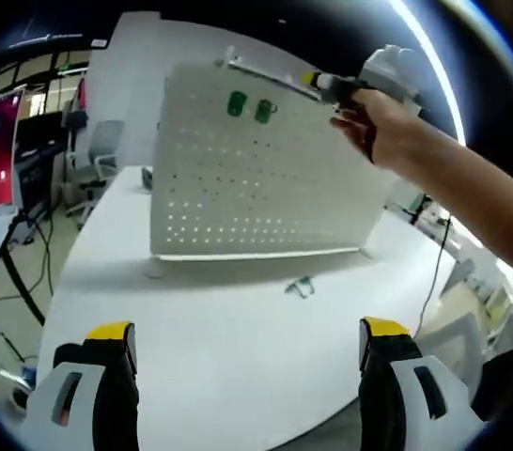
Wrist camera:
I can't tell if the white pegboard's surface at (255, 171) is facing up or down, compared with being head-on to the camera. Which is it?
Down

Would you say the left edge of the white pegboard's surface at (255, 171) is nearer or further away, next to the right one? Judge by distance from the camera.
Nearer

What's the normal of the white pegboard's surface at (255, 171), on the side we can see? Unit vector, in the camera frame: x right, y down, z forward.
[0.39, 0.50, -0.77]

